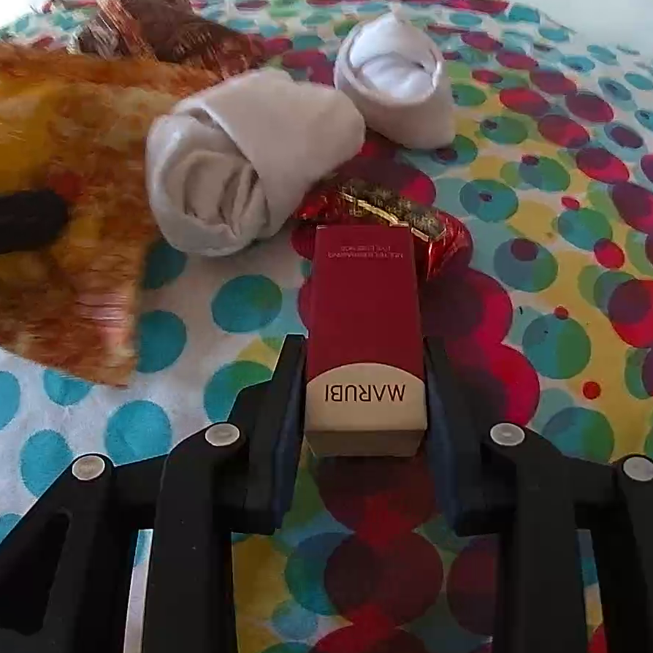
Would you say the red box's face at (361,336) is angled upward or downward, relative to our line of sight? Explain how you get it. Normal (right, down, forward): (-0.07, -0.47, -0.88)
Result: Upward.
